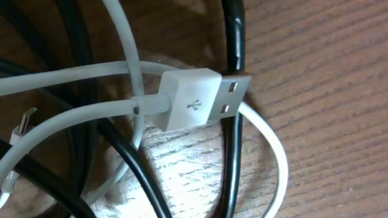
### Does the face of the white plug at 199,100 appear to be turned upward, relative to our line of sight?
No

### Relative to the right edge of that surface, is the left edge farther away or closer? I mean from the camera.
Closer

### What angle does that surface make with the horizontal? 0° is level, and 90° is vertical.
27°

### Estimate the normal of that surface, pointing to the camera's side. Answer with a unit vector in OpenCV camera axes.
(0.64, 0.44, -0.63)

